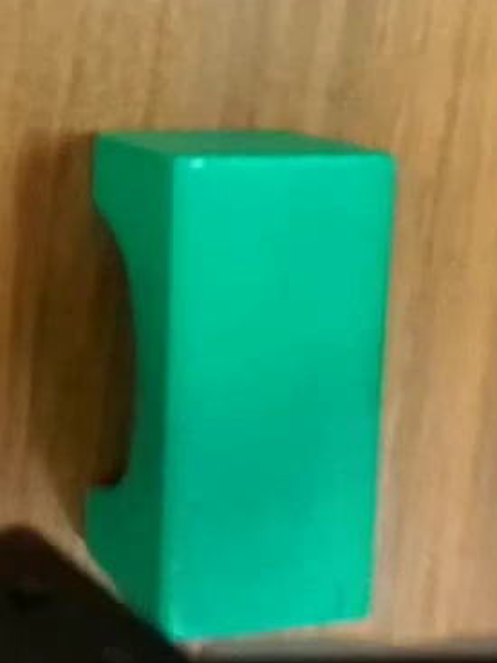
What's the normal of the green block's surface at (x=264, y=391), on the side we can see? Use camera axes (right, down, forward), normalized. (0.38, 0.20, -0.90)
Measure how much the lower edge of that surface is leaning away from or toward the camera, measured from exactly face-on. 15° away.
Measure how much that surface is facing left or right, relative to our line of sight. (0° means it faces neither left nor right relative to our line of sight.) 24° right.
